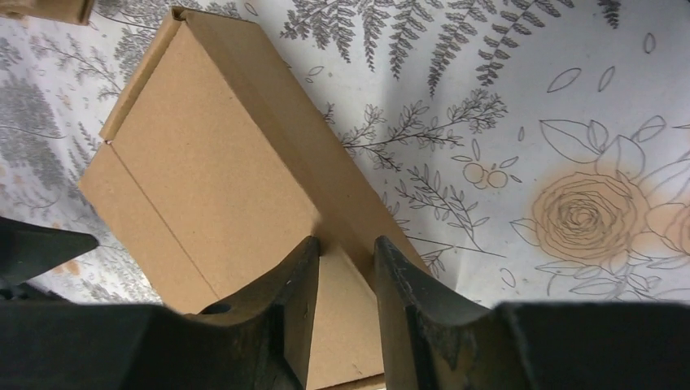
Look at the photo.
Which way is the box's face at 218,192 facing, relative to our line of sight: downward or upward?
Downward
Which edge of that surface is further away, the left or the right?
The left edge
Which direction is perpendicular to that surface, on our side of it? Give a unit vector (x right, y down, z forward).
x=-0.44, y=0.30, z=-0.85
